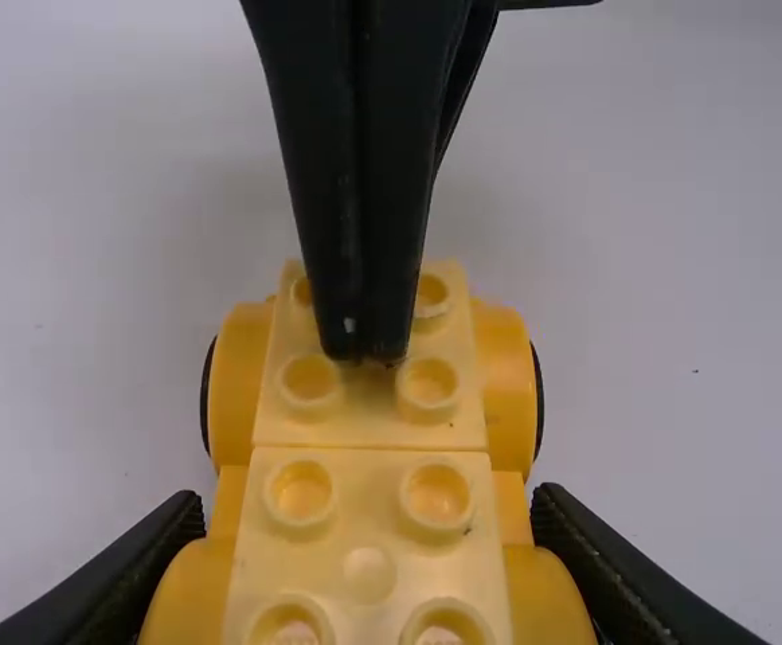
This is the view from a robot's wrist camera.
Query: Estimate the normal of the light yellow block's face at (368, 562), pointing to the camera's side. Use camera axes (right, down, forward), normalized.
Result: x=0.05, y=-0.62, z=-0.79
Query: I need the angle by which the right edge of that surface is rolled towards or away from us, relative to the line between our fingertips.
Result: 1° away from us
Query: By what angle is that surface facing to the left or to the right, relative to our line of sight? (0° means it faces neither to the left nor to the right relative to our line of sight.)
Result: 1° to the right
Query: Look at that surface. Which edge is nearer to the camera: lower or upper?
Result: The lower edge
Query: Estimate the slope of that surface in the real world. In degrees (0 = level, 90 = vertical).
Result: 2°
